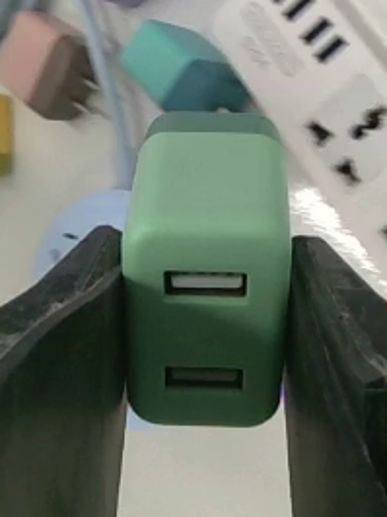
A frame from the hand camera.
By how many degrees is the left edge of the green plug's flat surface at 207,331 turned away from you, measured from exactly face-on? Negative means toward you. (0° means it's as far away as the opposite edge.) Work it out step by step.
Normal (right, down, forward): (-0.07, 0.54, -0.84)
Result: 4
